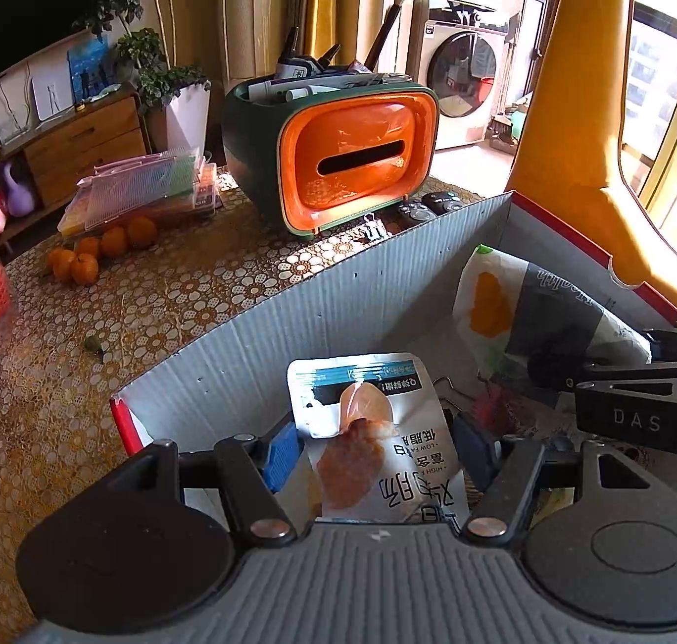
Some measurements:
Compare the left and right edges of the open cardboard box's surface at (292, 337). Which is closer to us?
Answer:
Left.
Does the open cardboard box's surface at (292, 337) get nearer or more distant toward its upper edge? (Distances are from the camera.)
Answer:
Nearer.
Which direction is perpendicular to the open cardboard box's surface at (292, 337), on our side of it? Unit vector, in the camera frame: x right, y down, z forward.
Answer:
[0.61, 0.56, -0.56]
